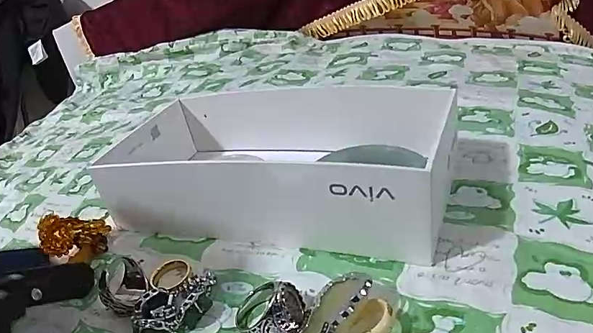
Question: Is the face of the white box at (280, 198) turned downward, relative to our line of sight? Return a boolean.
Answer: true

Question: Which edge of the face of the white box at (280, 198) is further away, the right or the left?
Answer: the left edge

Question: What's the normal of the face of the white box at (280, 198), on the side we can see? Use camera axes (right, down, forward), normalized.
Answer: (-0.39, 0.48, -0.79)

